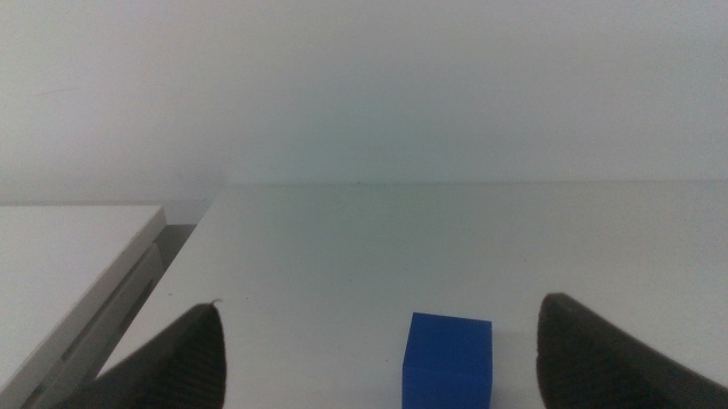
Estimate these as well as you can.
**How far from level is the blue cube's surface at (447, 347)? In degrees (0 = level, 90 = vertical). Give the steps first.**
Normal (right, down, forward): x=-0.01, y=-0.89, z=-0.46
Up: x=-0.02, y=-0.89, z=-0.45
Result: 1 deg

